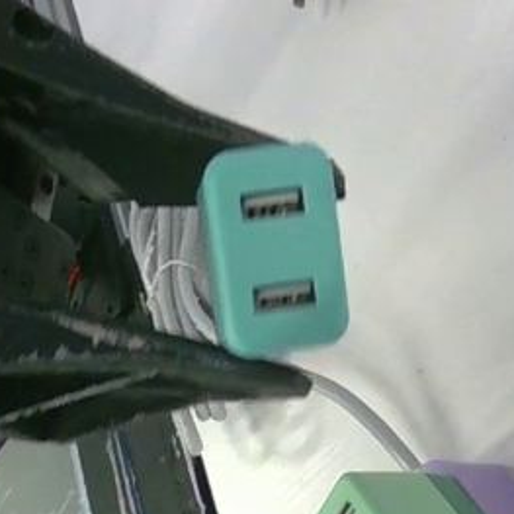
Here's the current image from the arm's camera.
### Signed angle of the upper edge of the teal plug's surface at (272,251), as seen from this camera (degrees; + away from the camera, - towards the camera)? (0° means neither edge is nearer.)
5

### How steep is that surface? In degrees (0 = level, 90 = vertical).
58 degrees

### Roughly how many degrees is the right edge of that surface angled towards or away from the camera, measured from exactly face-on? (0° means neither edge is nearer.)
away from the camera by 5 degrees

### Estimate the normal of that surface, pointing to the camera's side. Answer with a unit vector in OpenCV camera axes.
[0.07, -0.08, -0.99]

